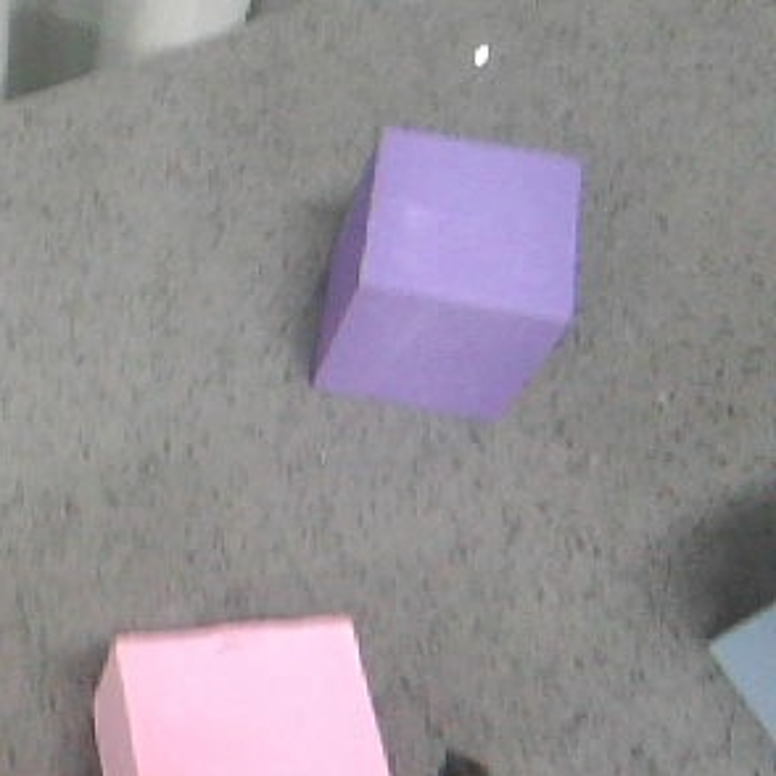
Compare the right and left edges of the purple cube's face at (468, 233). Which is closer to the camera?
Left

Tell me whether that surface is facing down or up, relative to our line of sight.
Up

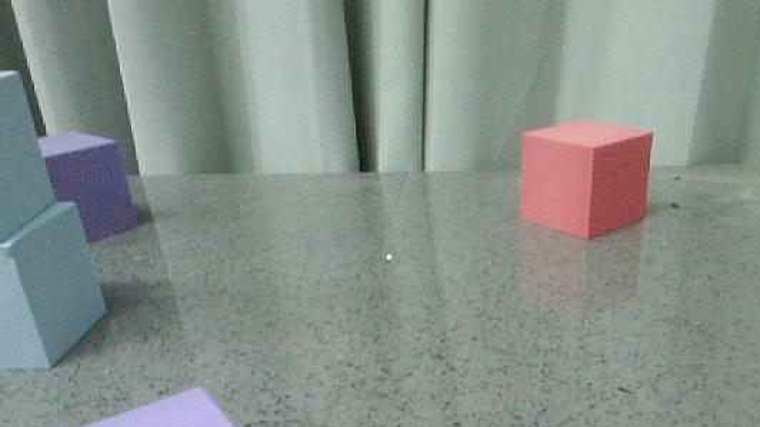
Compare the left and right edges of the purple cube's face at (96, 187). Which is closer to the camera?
Left

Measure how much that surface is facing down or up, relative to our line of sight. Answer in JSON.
{"direction": "down", "degrees": 6}

